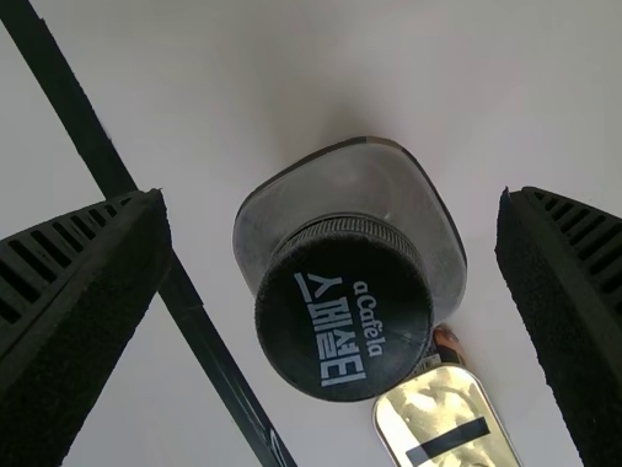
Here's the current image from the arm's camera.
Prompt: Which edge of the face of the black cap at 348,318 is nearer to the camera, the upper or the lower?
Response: upper

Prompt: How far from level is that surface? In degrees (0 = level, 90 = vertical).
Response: 1 degree

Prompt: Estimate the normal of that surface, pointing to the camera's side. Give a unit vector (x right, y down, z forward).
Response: [-0.12, 0.23, -0.97]

